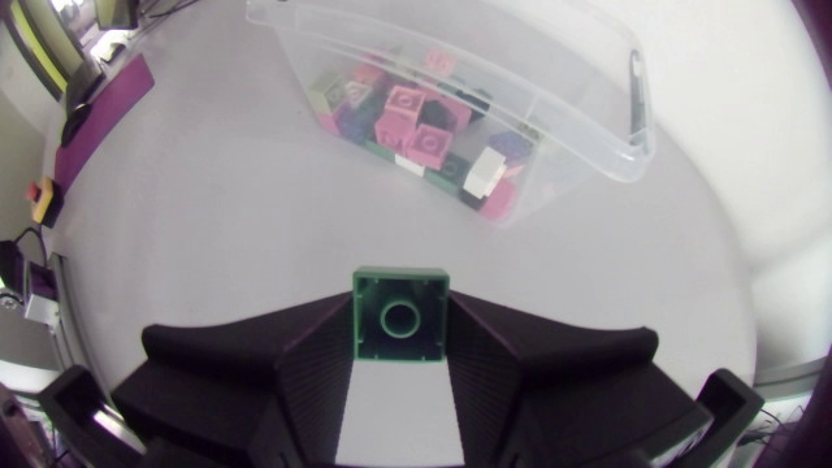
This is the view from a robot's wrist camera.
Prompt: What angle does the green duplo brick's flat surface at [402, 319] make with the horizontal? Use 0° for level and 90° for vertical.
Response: 22 degrees.

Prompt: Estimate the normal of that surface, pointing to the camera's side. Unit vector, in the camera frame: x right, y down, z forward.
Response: (0.03, 0.05, -1.00)

